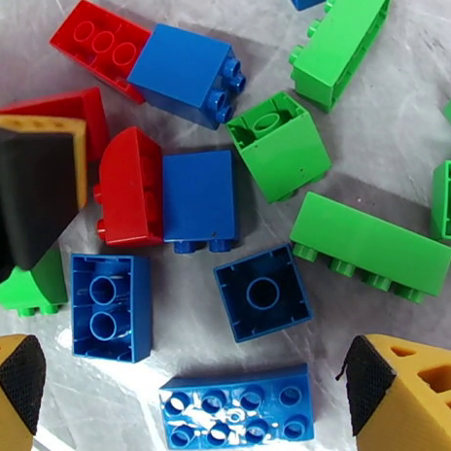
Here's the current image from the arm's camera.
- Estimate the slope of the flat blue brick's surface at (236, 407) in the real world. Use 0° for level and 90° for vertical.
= 3 degrees
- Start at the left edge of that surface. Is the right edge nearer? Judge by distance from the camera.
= yes
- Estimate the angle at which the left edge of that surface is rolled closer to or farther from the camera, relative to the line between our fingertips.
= 15 degrees farther
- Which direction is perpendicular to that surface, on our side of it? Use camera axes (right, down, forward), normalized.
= x=-0.17, y=-0.13, z=-0.98
